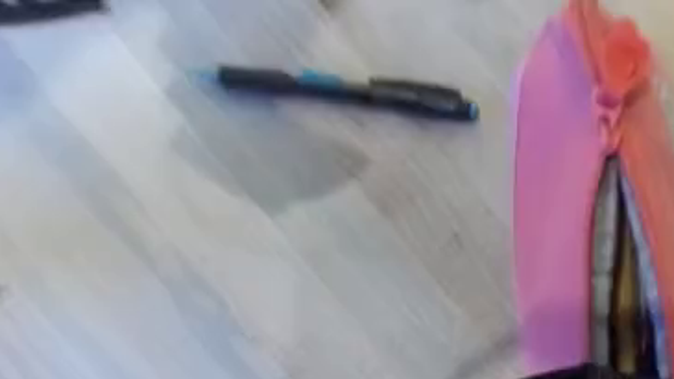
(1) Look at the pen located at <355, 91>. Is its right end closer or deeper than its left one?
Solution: Closer
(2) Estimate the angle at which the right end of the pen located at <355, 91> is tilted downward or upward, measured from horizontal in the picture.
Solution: Down by 7 degrees
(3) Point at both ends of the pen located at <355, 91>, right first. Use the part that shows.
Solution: <479, 106> and <215, 74>
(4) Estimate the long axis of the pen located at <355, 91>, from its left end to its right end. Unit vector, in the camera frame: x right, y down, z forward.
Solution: [0.93, 0.09, -0.36]
